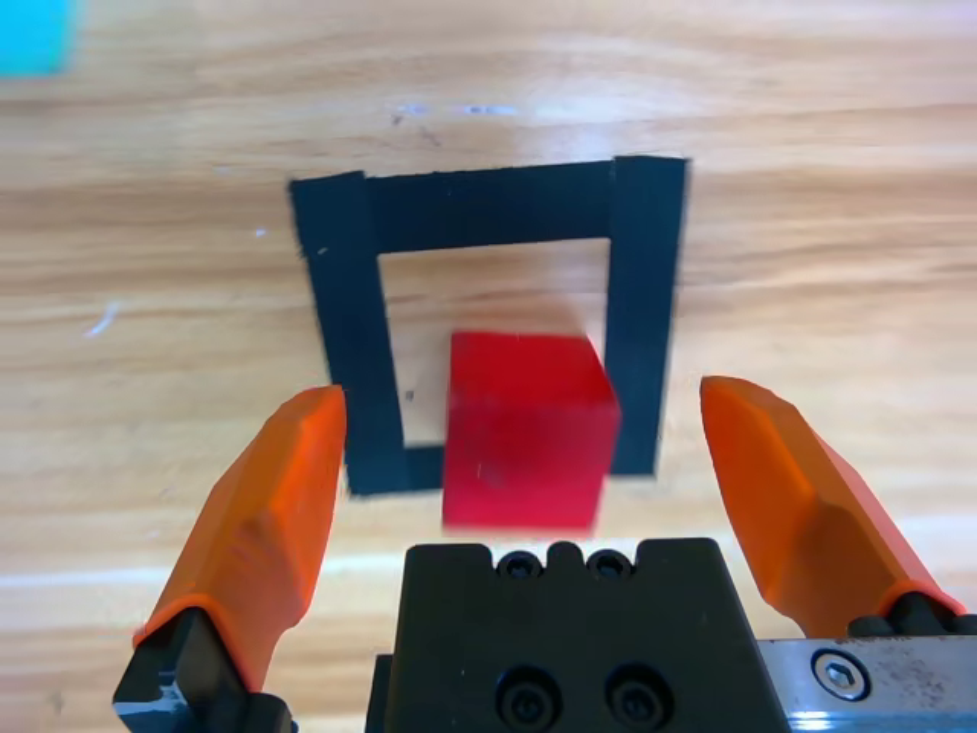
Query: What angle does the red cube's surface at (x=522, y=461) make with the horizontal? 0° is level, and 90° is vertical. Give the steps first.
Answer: Normal (right, down, forward): [0.03, 0.46, -0.89]
Up: [0.04, 0.46, -0.89]
Result: 0 deg
